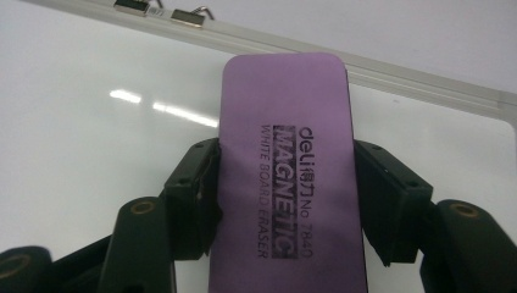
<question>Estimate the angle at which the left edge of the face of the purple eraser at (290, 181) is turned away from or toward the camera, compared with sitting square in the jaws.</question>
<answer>away by 4 degrees</answer>
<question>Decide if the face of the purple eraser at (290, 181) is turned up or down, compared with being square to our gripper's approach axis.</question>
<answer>up</answer>
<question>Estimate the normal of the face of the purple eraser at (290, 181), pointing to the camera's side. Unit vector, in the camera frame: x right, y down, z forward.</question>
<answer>x=-0.07, y=-0.24, z=-0.97</answer>
